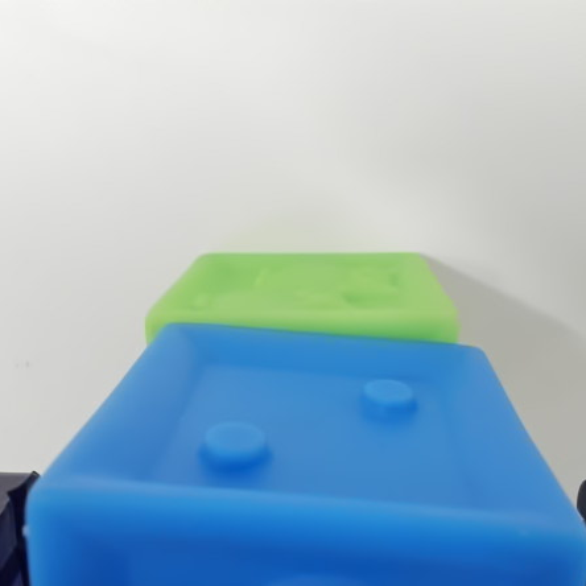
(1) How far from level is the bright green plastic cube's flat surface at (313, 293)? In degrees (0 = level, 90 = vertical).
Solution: 88°.
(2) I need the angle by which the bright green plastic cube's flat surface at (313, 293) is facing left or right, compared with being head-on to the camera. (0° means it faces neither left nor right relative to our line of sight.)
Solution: Right by 1°.
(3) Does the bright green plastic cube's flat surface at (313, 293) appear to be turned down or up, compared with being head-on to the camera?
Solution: Up.
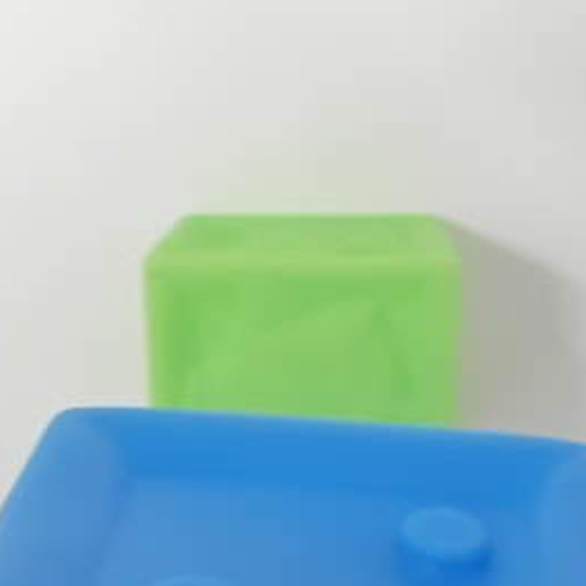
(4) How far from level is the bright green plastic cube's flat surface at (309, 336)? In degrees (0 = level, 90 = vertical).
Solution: 1°.
